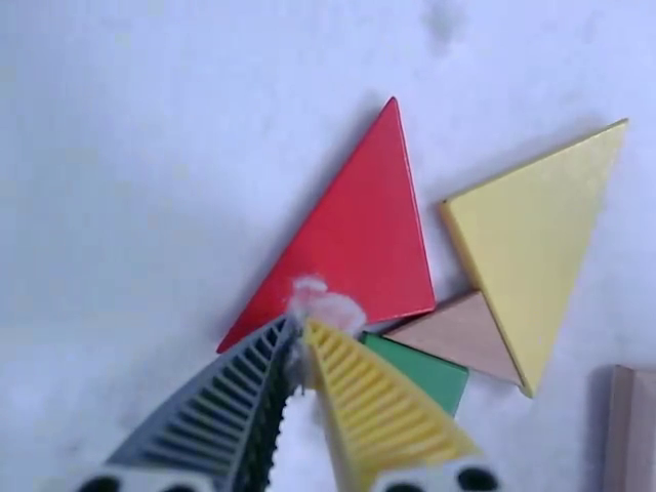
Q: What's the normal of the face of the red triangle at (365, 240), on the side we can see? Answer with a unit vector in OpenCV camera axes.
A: [0.07, -0.03, -1.00]
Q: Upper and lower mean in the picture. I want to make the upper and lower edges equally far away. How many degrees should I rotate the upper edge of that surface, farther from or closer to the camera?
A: turn it closer to the camera by 2 deg
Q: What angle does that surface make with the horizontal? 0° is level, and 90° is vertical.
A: 1 deg
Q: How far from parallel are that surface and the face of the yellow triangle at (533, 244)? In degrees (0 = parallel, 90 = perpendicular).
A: 3 deg
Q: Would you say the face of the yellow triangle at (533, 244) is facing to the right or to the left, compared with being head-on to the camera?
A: right
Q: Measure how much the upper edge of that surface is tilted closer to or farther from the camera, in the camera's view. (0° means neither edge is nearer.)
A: farther by 1 deg
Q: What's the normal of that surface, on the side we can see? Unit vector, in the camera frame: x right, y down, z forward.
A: [0.11, -0.02, -0.99]
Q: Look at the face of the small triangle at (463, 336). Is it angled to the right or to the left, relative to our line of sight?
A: right
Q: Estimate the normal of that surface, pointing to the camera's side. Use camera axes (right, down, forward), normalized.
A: [0.09, 0.00, -1.00]
